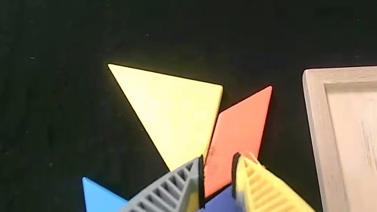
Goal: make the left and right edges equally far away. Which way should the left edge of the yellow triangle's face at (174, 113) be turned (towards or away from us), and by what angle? turn it 11 degrees towards us
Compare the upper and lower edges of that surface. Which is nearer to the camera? lower
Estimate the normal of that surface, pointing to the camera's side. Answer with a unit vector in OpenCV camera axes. x=-0.14, y=-0.40, z=-0.90
